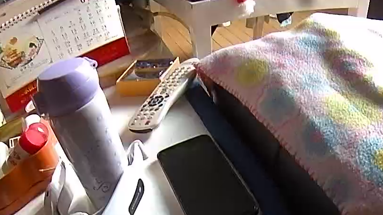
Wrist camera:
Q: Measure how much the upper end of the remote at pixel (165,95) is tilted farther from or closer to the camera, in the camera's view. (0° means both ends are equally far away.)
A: farther from the camera by 40 degrees
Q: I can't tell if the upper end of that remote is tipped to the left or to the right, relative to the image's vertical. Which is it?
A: to the right
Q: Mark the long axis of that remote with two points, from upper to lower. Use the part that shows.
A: (196,58) and (135,134)
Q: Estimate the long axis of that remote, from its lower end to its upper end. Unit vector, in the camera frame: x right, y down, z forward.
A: (0.43, -0.64, 0.64)
